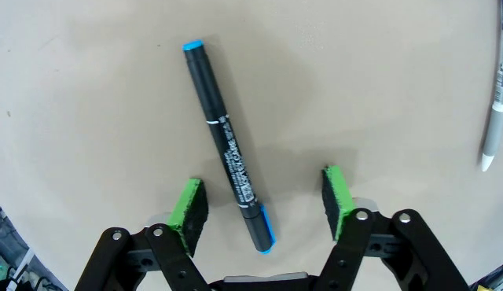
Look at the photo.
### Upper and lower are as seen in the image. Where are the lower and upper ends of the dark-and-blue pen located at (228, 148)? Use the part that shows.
(270, 252) and (189, 42)

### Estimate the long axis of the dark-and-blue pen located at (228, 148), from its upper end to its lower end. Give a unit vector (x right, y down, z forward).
(0.27, 0.82, 0.50)

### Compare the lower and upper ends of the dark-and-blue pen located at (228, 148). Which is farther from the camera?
lower

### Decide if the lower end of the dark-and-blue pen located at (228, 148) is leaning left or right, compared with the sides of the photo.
right

